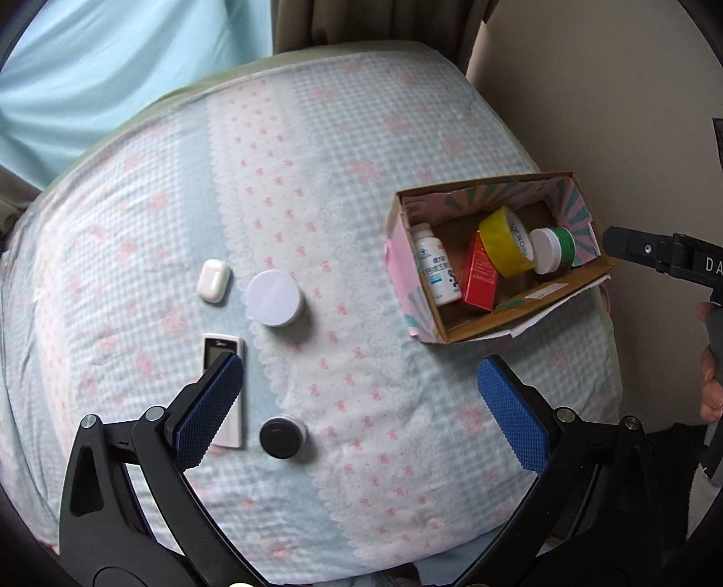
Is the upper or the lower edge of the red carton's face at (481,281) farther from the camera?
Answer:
The upper edge
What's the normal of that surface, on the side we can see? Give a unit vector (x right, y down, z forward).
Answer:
x=0.06, y=-0.20, z=-0.98
